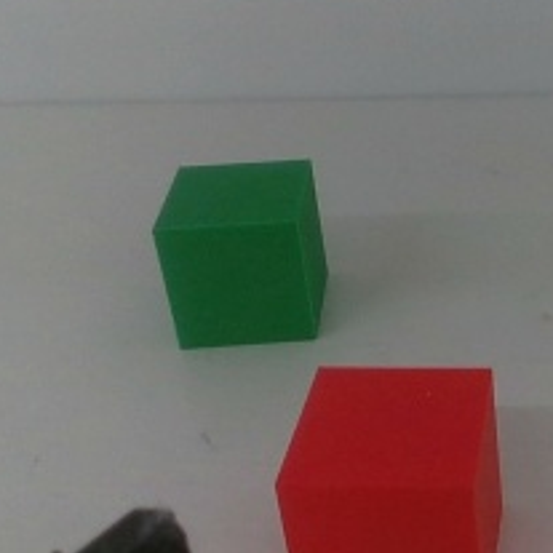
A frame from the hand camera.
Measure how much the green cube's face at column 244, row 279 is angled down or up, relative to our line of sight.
Down by 36 degrees
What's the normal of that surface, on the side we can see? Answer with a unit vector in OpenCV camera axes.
[-0.06, 0.58, -0.81]
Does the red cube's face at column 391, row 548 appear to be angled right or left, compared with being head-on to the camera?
Left
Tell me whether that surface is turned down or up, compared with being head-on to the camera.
Down
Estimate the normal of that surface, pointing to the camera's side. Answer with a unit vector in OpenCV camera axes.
[-0.20, 0.57, -0.80]
